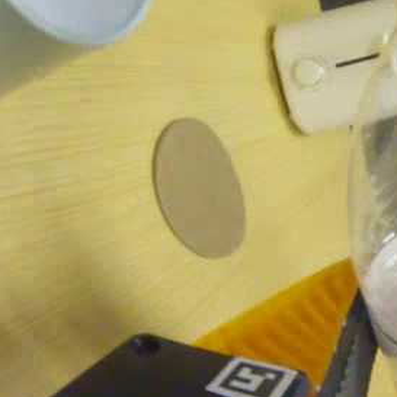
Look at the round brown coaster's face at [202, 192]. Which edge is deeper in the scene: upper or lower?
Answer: the upper edge
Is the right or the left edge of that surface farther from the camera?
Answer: the right edge
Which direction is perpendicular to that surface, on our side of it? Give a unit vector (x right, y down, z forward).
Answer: x=0.78, y=-0.17, z=-0.61
